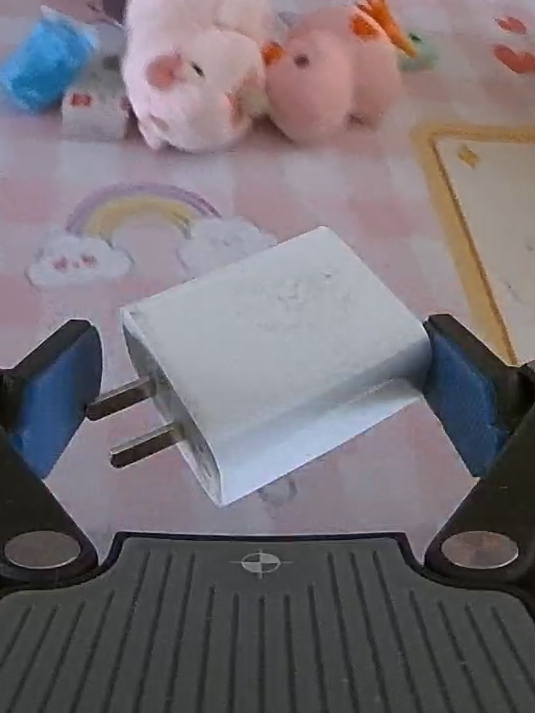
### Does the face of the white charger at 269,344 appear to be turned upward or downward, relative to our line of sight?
Upward

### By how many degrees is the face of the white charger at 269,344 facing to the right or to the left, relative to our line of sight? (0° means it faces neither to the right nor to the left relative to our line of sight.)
To the right by 2 deg

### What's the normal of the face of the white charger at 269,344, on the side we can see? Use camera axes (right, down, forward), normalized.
x=0.03, y=-0.58, z=-0.82

